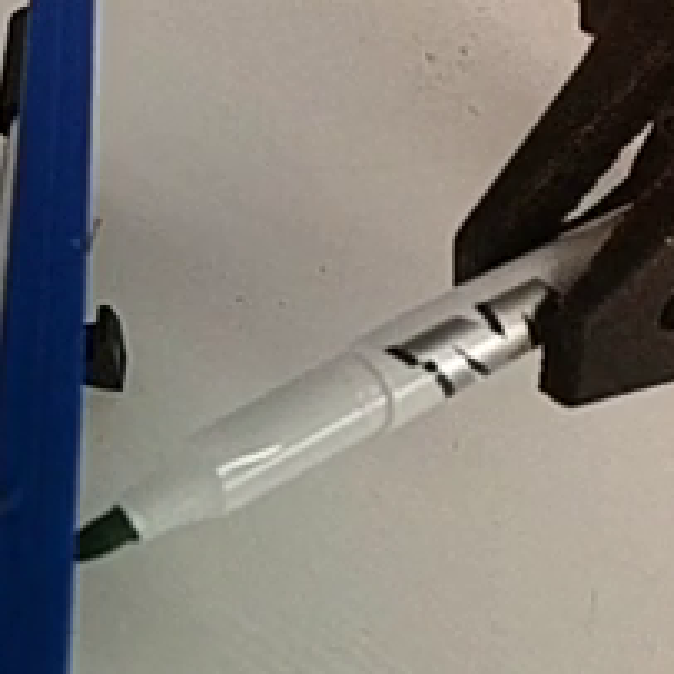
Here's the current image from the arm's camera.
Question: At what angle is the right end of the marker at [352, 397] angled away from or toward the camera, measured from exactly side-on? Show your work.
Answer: Ends: right [628, 240]; left [77, 554]
Axis, left to right (right, down, forward): [0.74, -0.40, 0.54]
Result: Away by 35°.

